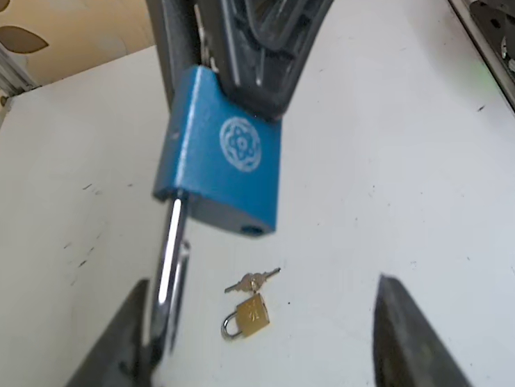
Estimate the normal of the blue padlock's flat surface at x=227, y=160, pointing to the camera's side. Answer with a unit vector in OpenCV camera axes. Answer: x=0.61, y=-0.25, z=-0.75
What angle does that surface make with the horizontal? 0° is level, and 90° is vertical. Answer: 60 degrees
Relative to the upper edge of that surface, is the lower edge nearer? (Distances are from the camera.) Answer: yes
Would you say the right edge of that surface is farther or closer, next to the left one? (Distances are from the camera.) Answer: farther
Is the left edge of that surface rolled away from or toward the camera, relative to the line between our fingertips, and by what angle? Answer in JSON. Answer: {"direction": "toward", "degrees": 38}
